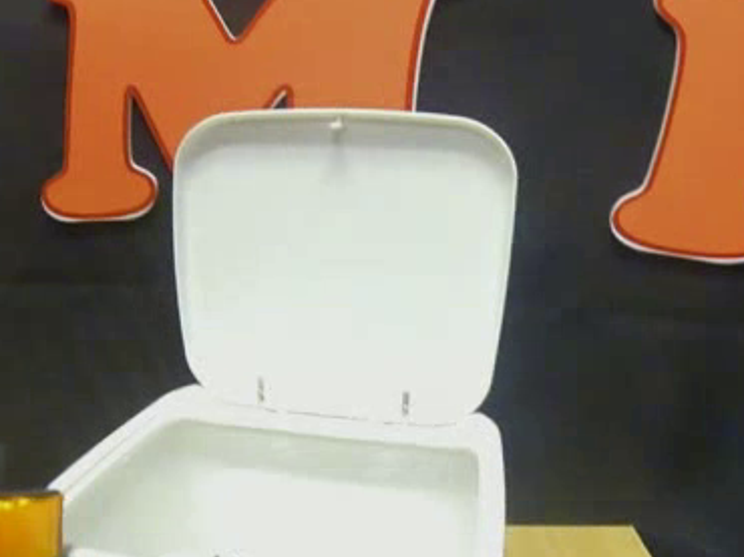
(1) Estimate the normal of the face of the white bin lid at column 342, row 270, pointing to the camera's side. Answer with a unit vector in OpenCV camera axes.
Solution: x=-0.18, y=0.19, z=-0.96
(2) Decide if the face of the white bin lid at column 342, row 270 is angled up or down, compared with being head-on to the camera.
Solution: Down.
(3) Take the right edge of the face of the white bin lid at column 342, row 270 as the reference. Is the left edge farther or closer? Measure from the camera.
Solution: Farther.
